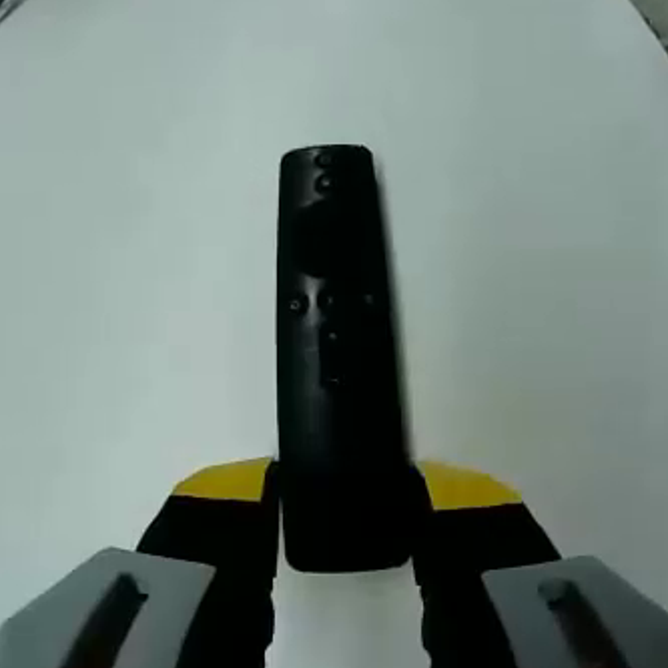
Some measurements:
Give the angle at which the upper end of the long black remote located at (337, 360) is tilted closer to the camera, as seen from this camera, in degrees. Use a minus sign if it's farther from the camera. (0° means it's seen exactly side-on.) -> -17
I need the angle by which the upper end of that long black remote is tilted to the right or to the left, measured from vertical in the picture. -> 3 deg left
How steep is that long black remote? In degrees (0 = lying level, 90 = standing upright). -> 1 deg
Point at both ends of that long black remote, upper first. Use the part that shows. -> (327, 146) and (351, 571)
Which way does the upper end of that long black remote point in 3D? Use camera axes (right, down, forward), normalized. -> x=-0.05, y=-0.96, z=0.28
